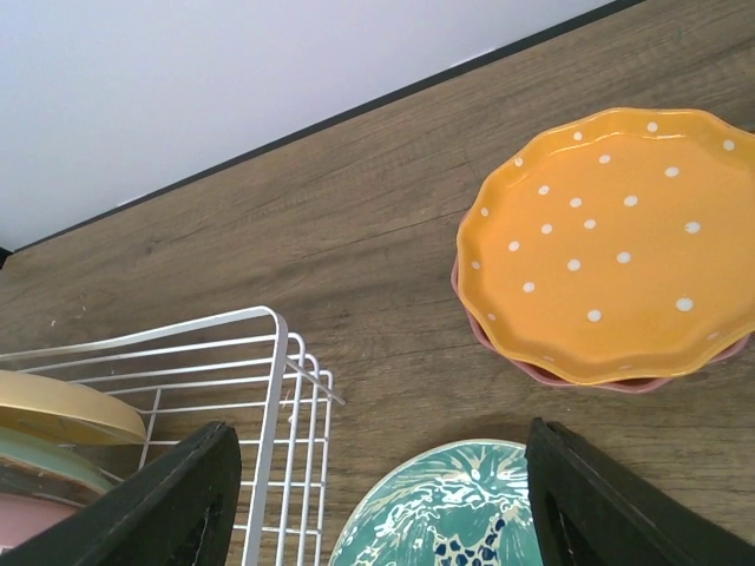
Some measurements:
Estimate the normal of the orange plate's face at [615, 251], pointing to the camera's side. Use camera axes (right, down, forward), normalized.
x=-0.52, y=-0.41, z=-0.75
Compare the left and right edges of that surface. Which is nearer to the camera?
The right edge
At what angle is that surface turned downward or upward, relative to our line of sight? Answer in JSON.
{"direction": "up", "degrees": 28}
